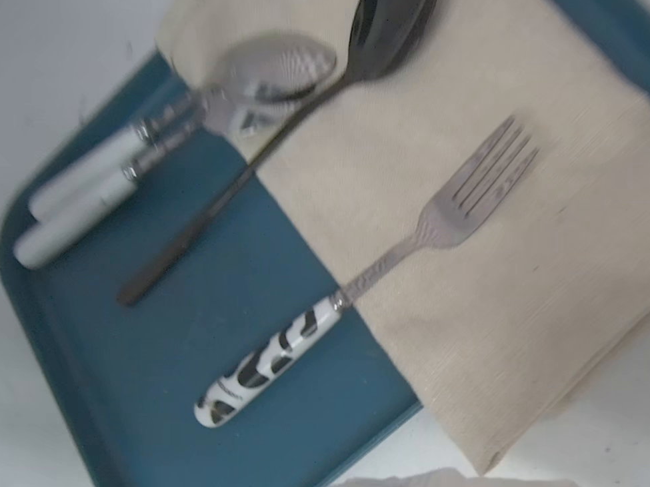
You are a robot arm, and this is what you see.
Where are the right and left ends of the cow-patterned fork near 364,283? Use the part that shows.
535,145 and 197,419
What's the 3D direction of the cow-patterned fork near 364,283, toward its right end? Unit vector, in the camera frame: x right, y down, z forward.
[0.78, -0.61, -0.12]
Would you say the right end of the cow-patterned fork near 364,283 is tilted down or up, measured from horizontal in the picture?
Up.
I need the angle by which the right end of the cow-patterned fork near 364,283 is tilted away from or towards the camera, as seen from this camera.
7 degrees towards.
